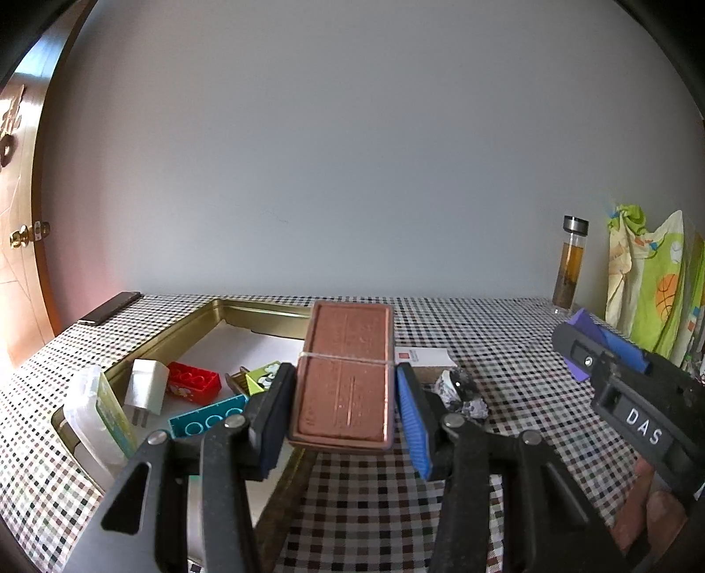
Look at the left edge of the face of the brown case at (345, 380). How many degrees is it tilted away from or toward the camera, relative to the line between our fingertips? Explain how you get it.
Normal (right, down, forward): [0.04, -0.69, -0.72]
Line between the fingertips: [1.00, 0.01, 0.04]
Result: 0°
